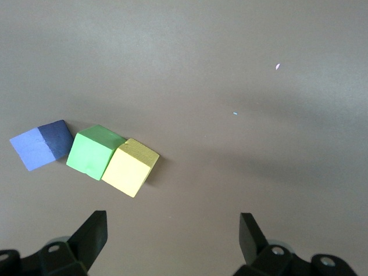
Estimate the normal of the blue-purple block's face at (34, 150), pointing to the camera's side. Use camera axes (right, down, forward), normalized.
(-0.13, 0.27, -0.95)
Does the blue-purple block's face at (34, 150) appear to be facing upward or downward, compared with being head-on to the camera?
Down.
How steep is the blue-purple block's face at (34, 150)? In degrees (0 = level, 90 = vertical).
1 degree.
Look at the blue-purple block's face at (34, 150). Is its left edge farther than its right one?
Yep.
